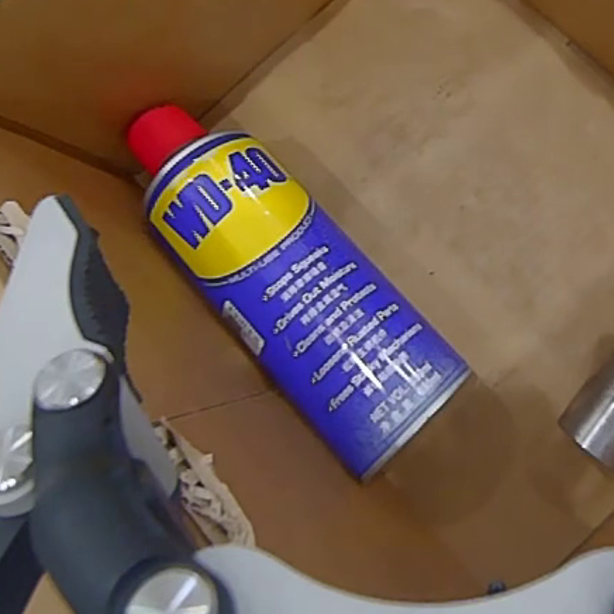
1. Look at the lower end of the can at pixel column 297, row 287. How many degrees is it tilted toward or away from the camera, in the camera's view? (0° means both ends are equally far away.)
16 degrees toward
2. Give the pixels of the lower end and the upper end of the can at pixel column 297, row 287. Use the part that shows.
column 420, row 429 and column 173, row 142
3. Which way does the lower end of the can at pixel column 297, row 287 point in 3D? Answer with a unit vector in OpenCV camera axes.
(0.63, 0.74, -0.22)
